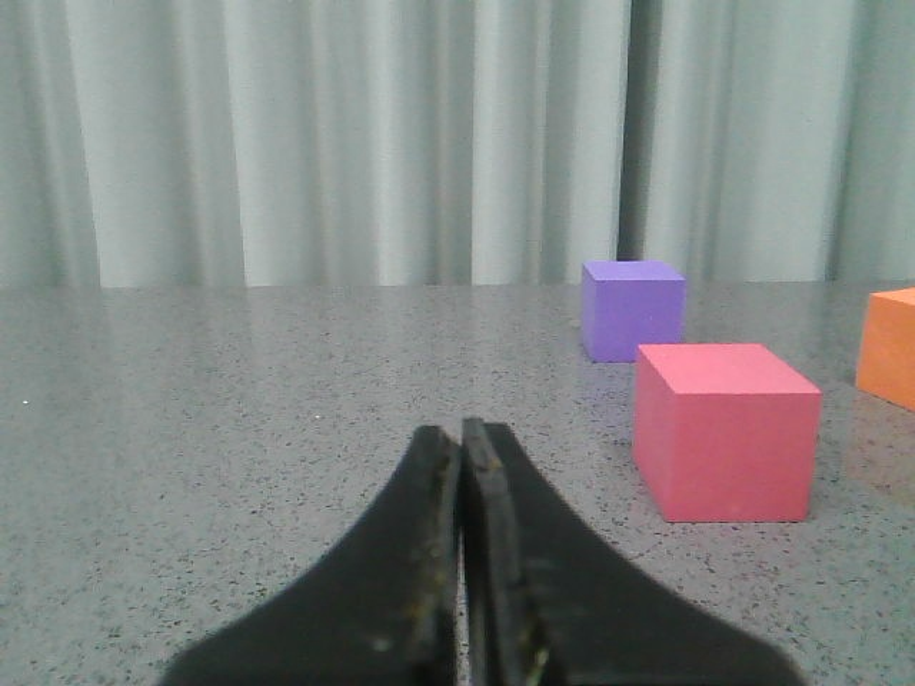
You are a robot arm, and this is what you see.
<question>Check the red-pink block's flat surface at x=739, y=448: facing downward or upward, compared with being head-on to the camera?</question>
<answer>down</answer>
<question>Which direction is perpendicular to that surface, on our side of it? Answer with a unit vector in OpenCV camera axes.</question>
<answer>(-0.02, 0.33, -0.95)</answer>
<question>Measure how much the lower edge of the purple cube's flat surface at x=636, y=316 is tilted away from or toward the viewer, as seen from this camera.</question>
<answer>away by 18 degrees</answer>
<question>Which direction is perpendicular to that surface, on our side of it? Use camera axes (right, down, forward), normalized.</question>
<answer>(-0.02, 0.34, -0.94)</answer>
